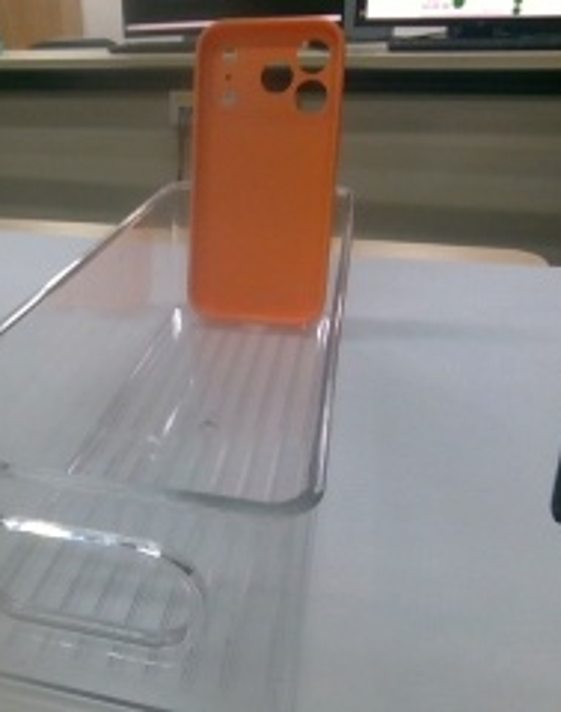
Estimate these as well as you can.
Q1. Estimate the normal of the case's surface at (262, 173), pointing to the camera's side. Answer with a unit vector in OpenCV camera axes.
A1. x=-0.09, y=0.21, z=-0.97

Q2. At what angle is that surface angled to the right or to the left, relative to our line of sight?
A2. Left by 7 degrees.

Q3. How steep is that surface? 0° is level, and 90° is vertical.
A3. 75 degrees.

